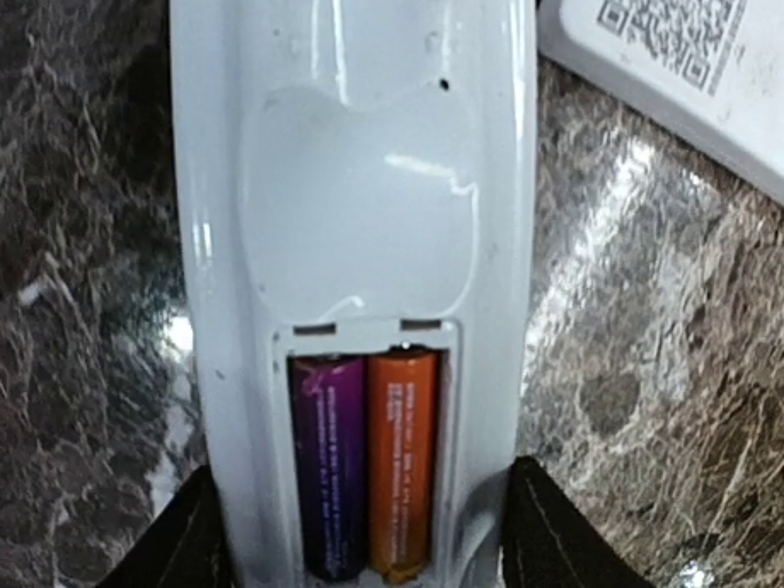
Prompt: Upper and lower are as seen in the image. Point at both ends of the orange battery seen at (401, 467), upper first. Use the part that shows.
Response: (398, 350) and (402, 583)

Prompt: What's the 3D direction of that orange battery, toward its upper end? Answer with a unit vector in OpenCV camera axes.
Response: x=-0.03, y=-0.93, z=-0.36

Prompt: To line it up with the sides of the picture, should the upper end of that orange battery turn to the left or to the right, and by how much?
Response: Turn it to the right by 1 degree.

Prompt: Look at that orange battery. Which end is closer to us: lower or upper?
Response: The upper end.

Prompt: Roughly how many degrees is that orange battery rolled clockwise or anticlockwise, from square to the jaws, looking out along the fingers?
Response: Anticlockwise by 2 degrees.

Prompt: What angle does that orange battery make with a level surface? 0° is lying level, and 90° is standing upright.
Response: 7 degrees.

